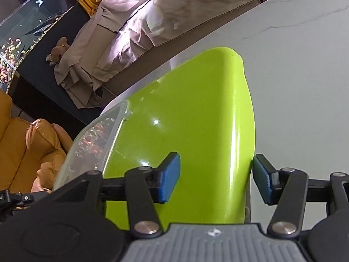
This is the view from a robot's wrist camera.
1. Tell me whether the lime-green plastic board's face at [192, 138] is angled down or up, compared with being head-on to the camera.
up
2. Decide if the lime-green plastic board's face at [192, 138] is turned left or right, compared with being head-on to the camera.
left
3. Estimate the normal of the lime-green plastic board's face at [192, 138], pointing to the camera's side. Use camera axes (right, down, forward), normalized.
[-0.68, -0.49, -0.54]
